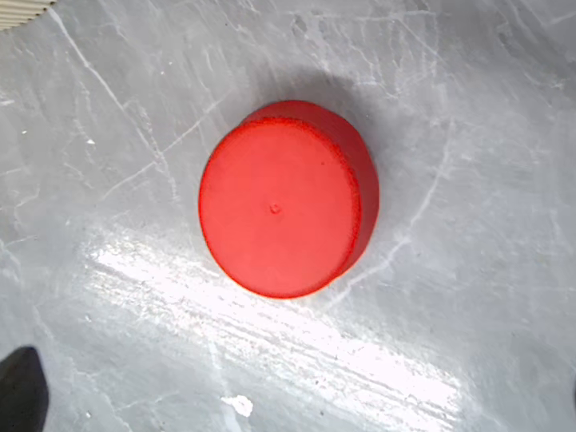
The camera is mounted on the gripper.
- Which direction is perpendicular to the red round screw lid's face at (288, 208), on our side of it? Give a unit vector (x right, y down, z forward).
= [-0.24, 0.21, -0.95]
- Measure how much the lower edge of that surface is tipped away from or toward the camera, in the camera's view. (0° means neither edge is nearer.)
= 12 degrees away
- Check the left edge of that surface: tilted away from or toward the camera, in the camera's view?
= Away
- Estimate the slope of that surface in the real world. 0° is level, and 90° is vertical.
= 1 degree
